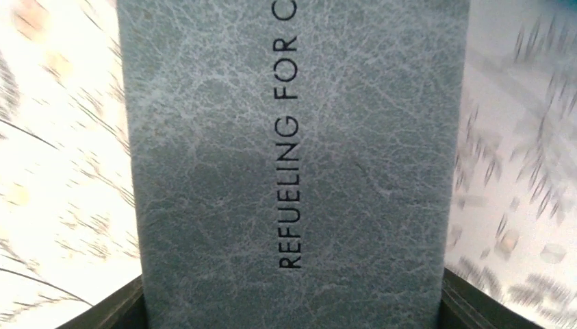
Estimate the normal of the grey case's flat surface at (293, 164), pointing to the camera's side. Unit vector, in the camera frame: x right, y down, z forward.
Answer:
(-0.03, 0.18, -0.98)
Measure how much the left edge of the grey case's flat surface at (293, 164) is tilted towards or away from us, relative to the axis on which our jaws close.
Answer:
0°
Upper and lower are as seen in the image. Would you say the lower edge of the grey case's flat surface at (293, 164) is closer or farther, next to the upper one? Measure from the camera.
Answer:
farther
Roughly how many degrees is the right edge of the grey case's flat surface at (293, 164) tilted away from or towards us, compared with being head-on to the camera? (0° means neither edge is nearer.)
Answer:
1° towards us
